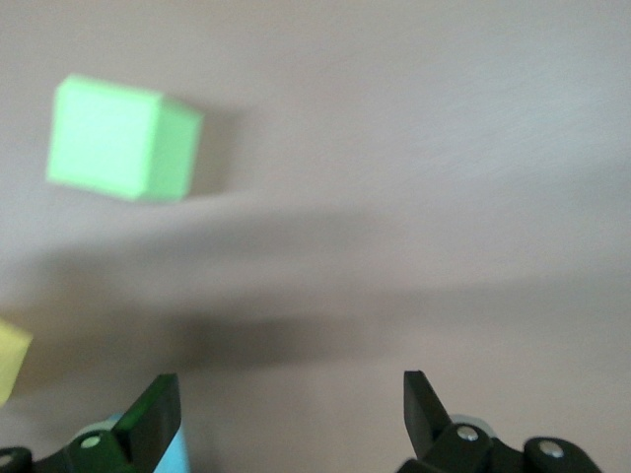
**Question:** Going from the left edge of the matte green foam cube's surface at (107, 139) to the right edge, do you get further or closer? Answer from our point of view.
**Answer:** closer

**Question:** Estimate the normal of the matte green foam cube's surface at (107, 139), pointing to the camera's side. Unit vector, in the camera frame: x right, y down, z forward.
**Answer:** (-0.11, 0.17, -0.98)

